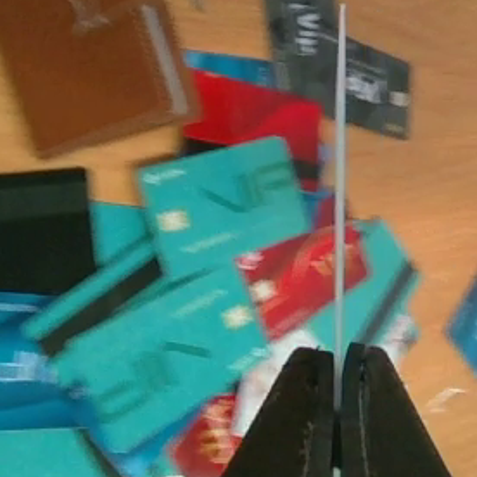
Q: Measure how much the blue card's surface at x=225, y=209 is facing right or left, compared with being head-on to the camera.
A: 30° right
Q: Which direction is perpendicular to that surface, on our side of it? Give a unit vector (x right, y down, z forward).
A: x=0.51, y=-0.10, z=-0.86
